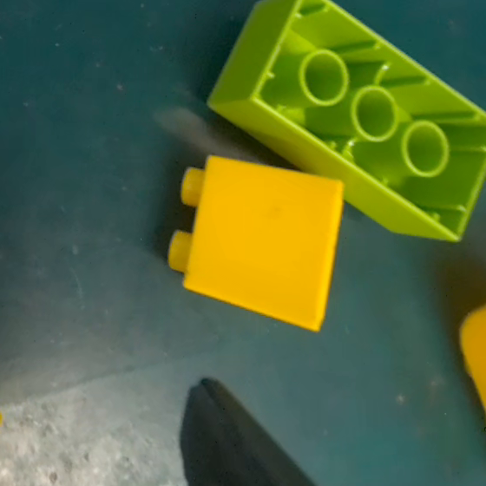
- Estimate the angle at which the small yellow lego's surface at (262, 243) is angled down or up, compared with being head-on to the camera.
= 1 deg up
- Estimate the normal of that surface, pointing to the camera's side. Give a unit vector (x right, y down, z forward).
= x=-0.01, y=-0.02, z=-1.00
